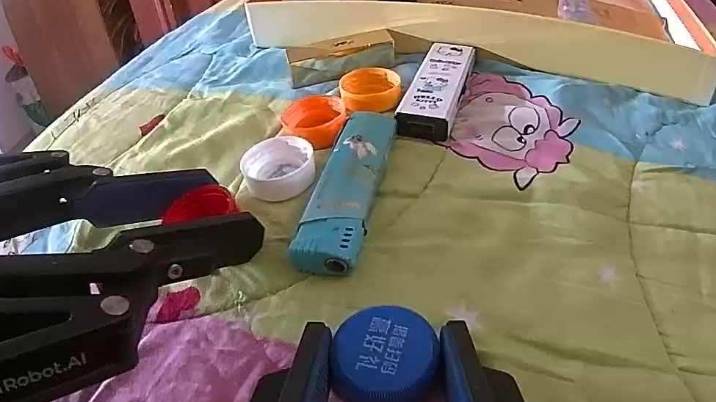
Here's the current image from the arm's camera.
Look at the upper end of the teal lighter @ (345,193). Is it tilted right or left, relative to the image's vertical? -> Right
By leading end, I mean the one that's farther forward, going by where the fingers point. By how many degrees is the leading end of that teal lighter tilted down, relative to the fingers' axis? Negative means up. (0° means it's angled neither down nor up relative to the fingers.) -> -33
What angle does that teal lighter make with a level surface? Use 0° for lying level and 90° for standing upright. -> 0 degrees
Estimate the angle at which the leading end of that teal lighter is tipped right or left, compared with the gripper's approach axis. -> Right by 14 degrees
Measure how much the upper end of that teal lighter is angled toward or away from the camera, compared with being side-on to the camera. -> Away by 45 degrees
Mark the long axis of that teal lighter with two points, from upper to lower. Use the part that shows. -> (378,111) and (314,277)
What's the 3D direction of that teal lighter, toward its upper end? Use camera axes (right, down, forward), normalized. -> [0.25, -0.70, 0.67]
